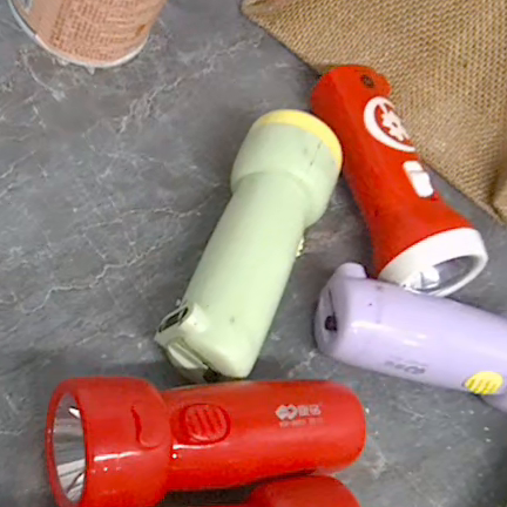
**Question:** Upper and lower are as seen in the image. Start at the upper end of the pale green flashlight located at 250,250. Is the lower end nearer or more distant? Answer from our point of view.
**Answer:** Nearer.

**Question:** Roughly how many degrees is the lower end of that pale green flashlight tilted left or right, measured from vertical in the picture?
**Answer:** Left by 22°.

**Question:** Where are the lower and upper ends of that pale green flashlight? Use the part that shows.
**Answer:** 195,382 and 307,112

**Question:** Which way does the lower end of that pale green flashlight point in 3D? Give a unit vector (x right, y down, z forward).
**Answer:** (-0.32, 0.74, -0.59)

